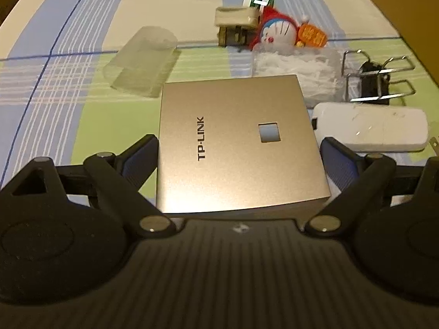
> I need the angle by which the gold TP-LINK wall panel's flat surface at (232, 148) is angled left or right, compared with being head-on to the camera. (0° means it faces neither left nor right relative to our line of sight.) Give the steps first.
Normal (right, down, forward): (-0.06, -0.43, -0.90)
Result: 2 degrees left.
